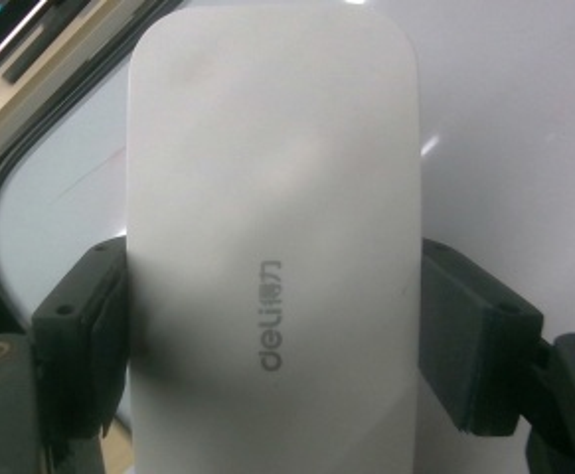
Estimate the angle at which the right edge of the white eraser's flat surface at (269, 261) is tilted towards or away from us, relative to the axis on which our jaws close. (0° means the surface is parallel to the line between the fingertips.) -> 1° towards
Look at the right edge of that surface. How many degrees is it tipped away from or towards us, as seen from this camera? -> 5° away
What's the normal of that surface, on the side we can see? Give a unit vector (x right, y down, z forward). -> [0.13, -0.02, -0.99]
